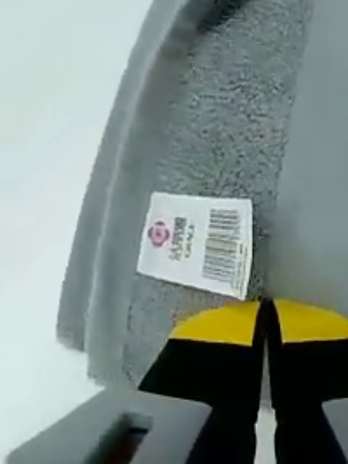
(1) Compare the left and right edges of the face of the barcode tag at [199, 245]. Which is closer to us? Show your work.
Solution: Normal (right, down, forward): (-0.48, -0.06, -0.87)
Result: right
